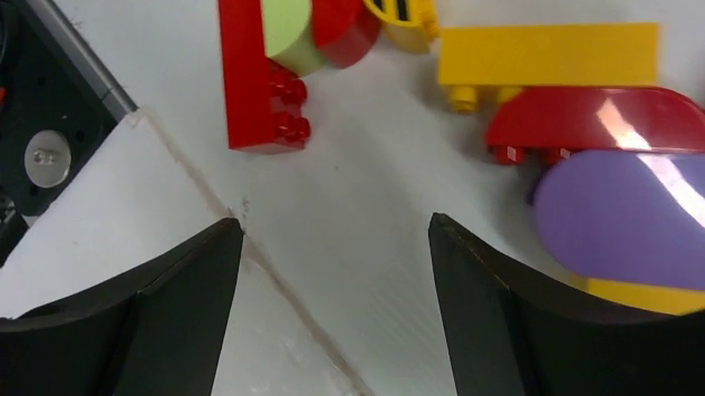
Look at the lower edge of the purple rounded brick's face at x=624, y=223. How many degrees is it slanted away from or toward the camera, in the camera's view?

6° away from the camera

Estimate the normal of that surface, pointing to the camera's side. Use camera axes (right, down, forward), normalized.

x=-0.30, y=0.05, z=-0.95

